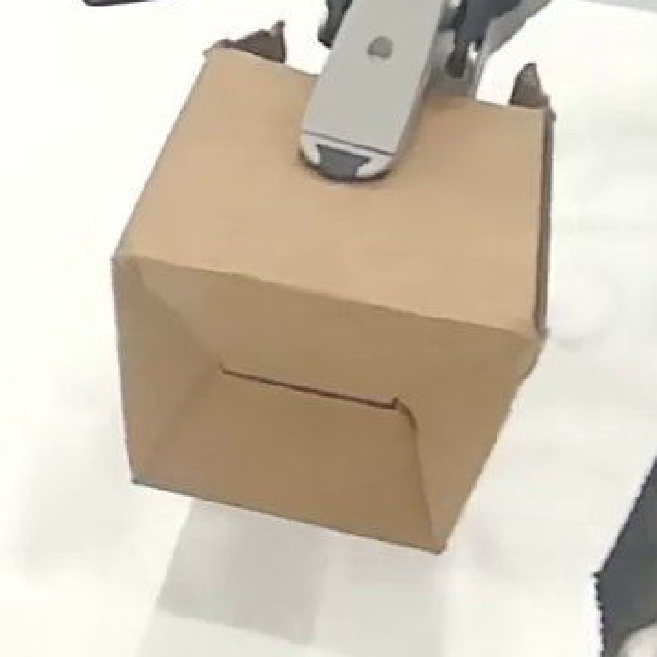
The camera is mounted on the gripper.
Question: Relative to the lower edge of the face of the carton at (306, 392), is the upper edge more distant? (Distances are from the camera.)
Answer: no

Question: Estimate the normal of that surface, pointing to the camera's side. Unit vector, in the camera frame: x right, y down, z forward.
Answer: x=-0.16, y=0.68, z=-0.72

